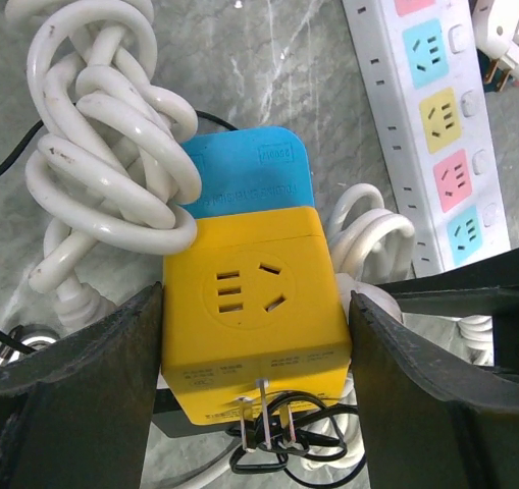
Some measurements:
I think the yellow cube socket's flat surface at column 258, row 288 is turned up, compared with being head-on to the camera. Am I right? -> yes
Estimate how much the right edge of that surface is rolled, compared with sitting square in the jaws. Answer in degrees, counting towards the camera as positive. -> 1
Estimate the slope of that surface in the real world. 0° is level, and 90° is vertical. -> 54°
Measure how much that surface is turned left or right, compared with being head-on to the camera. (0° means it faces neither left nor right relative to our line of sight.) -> left by 4°
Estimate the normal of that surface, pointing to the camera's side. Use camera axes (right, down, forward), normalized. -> (-0.05, -0.58, -0.81)
